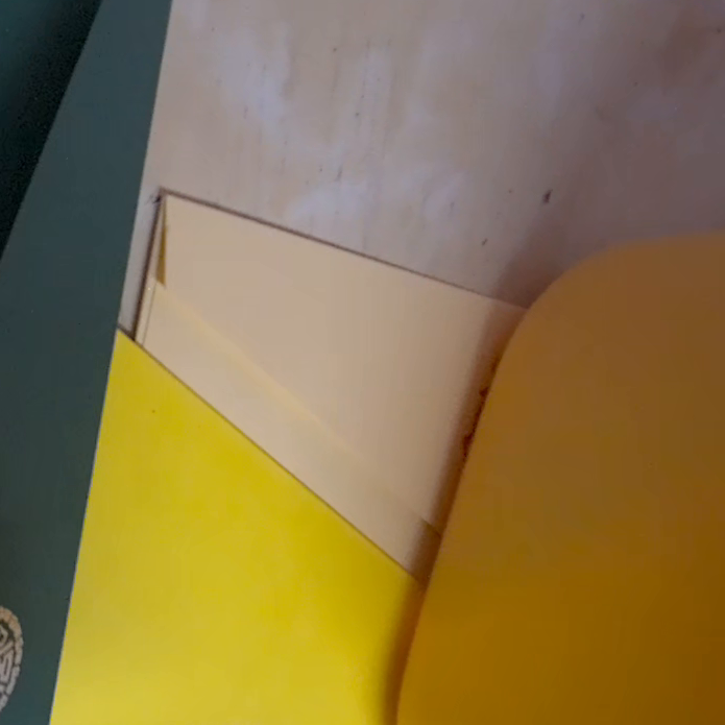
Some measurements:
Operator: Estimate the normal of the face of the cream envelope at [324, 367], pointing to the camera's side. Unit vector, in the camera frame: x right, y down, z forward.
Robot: (0.81, 0.12, -0.58)
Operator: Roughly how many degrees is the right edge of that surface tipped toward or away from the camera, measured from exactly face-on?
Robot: away from the camera by 52 degrees
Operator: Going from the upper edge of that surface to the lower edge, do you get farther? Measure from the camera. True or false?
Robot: true
